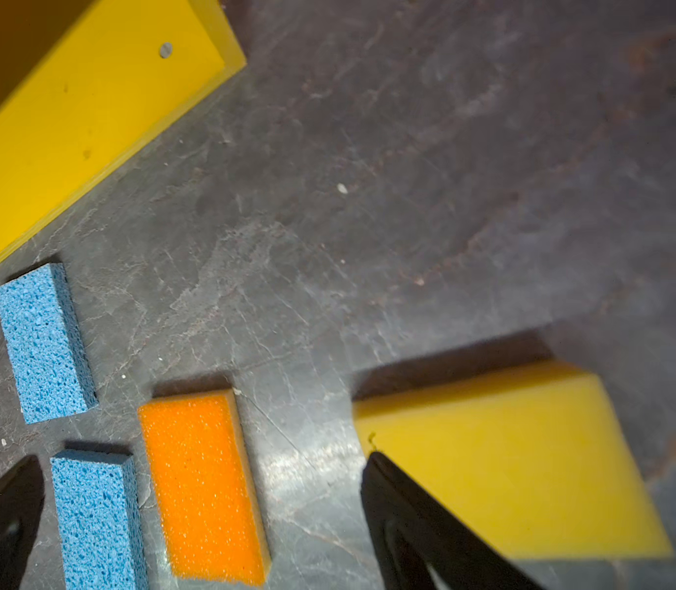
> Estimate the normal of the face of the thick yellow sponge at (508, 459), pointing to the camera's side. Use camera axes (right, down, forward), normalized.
x=-0.02, y=0.07, z=-1.00
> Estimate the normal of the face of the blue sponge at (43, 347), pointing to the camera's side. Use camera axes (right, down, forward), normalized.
x=-0.02, y=0.08, z=-1.00
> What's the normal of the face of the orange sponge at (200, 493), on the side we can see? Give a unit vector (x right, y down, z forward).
x=-0.02, y=0.07, z=-1.00
